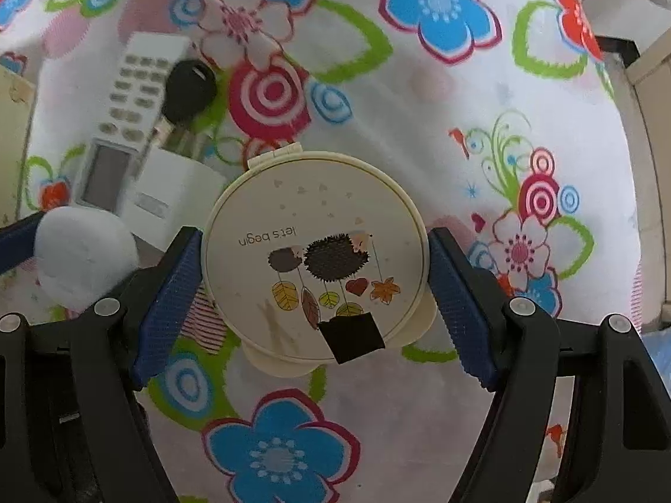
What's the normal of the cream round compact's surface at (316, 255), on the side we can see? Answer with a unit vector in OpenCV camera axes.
(0.02, 0.28, -0.96)
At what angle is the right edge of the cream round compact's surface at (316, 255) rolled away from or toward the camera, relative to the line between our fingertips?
Toward the camera by 2°.
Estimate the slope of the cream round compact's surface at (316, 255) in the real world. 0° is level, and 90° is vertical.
16°.
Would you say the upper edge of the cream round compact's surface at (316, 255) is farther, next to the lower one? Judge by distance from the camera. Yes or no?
No.
